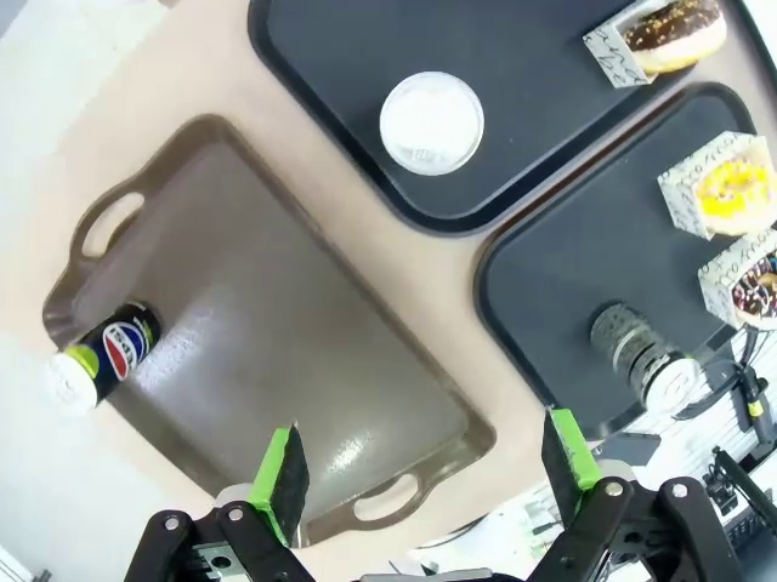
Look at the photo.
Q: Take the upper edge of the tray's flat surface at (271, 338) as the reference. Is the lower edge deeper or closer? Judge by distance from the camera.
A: Deeper.
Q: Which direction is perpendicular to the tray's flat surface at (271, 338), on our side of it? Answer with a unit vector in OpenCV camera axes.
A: [0.03, 0.35, -0.94]
